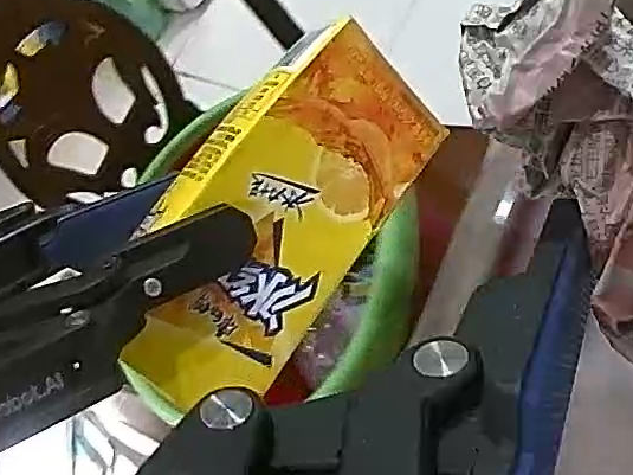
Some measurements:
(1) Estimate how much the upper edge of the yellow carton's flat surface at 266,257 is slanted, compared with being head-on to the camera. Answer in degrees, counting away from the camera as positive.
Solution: -8
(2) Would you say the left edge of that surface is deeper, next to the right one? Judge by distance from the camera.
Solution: No.
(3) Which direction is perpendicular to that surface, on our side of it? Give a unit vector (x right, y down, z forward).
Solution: x=0.43, y=0.10, z=-0.90
